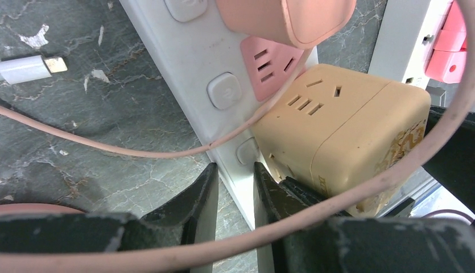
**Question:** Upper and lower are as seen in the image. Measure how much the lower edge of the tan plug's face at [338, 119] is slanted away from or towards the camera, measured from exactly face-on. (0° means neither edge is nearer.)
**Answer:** 45 deg towards the camera

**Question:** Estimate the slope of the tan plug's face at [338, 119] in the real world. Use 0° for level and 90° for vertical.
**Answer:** 89 deg

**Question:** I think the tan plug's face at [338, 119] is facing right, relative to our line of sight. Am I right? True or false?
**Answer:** False

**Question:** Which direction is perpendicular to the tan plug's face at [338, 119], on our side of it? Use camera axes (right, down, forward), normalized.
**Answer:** [-0.40, -0.66, -0.63]

